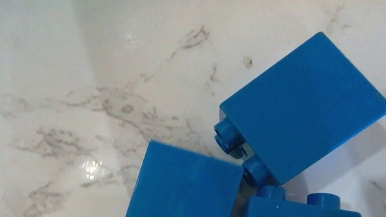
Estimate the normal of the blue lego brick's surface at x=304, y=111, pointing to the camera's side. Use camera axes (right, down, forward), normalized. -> (-0.10, -0.31, -0.95)
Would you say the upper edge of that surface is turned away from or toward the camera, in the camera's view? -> away
